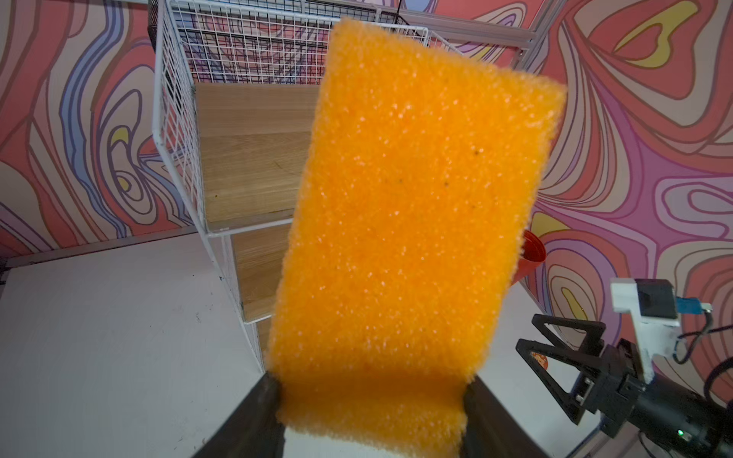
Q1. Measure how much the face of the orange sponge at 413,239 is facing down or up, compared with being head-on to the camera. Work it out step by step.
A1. Normal (right, down, forward): [-0.01, 0.11, -0.99]
Result: 8° down

